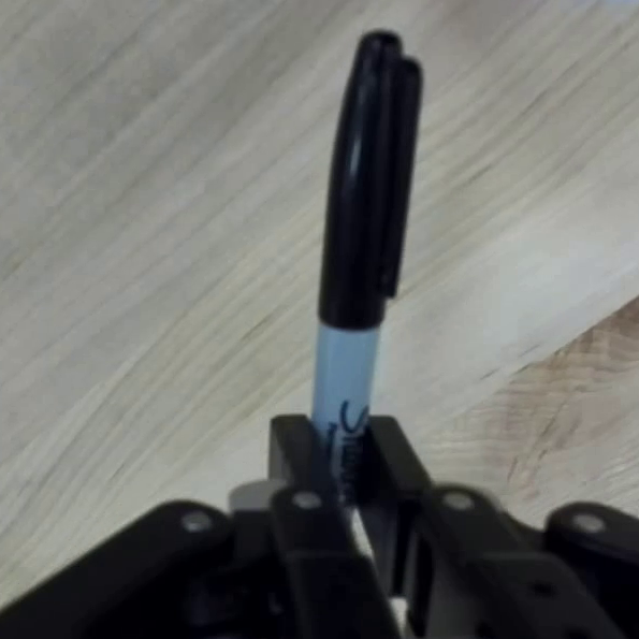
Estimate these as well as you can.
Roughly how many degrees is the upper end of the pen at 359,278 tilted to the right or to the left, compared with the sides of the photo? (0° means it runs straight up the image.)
To the right by 8 degrees
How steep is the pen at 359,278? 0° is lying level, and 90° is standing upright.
2 degrees
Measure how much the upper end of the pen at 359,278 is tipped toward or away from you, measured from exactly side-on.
Toward me by 19 degrees
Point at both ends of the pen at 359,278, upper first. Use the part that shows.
393,32 and 328,501
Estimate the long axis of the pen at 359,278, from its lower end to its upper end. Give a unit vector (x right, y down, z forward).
[0.10, -0.93, -0.36]
